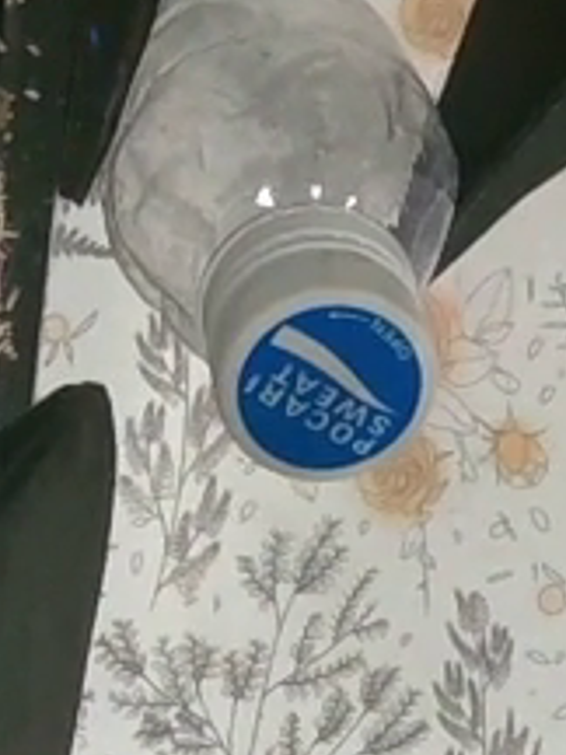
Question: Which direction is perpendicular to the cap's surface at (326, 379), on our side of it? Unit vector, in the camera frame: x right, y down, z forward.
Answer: (0.12, 0.46, -0.88)

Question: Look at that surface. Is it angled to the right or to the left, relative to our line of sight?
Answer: Right.

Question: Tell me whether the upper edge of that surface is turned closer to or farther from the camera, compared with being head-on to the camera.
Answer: Closer.

